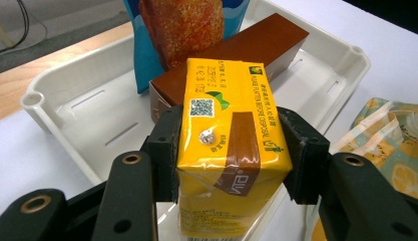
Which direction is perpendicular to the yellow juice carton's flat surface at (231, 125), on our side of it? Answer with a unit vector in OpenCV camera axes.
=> [0.08, -0.66, -0.75]
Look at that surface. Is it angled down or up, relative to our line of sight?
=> Up
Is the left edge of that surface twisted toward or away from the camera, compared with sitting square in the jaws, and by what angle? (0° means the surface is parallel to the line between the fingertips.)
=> 4° toward the camera
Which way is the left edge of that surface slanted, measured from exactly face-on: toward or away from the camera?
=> Toward the camera
